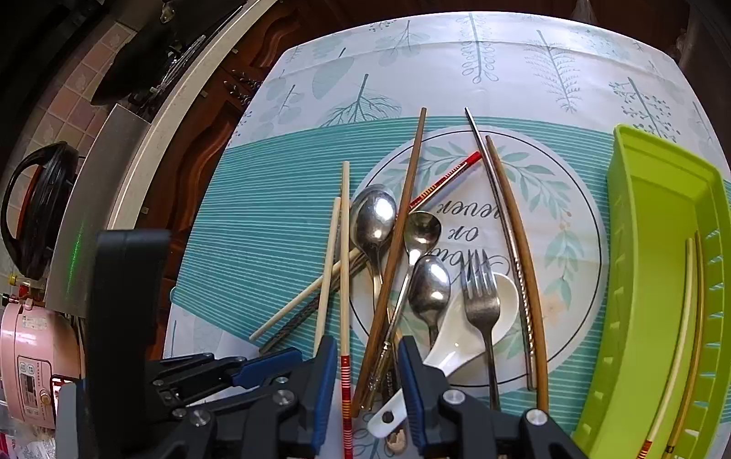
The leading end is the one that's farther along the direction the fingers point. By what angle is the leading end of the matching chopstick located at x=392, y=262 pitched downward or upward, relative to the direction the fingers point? 67° up
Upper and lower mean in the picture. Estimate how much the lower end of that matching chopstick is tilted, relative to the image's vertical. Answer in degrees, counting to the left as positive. 12
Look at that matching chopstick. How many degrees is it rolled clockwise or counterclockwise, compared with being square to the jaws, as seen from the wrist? 14° CW
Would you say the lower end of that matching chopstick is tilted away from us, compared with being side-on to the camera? no
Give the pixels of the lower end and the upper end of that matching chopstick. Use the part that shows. x=355, y=416 and x=423, y=107
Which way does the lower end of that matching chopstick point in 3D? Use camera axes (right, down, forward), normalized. (-0.23, 0.93, -0.28)
